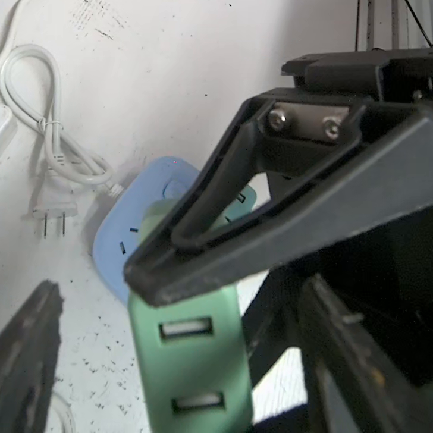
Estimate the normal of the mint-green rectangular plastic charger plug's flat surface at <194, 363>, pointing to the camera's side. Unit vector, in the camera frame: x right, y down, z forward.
x=0.13, y=0.46, z=-0.88
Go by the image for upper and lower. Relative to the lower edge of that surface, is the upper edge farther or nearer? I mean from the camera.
Nearer
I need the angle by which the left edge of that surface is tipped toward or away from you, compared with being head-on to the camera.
Toward me by 6°
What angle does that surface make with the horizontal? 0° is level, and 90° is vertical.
43°
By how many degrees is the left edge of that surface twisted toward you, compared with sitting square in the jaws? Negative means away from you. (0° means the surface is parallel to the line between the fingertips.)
2
